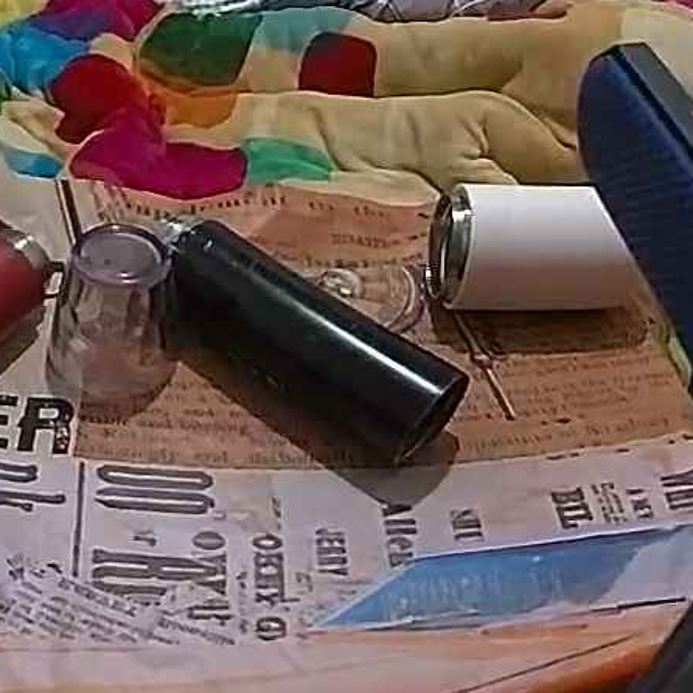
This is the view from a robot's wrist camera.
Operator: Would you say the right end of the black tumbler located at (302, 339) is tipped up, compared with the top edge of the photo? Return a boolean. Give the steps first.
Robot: Ends: right (440, 431); left (168, 239)
Result: False
